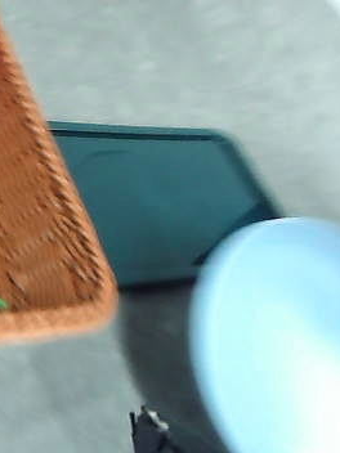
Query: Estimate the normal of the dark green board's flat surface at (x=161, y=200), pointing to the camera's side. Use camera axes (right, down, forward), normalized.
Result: (0.56, -0.58, -0.59)
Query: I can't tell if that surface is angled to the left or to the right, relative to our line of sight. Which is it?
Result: right
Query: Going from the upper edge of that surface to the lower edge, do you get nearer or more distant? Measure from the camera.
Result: nearer
